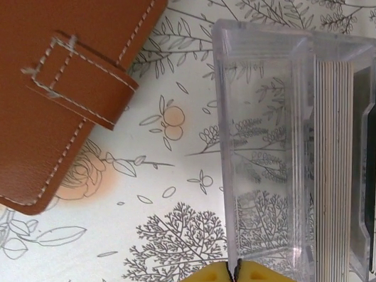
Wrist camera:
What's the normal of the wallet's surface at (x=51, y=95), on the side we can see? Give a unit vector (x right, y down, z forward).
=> (0.16, 0.02, -0.99)
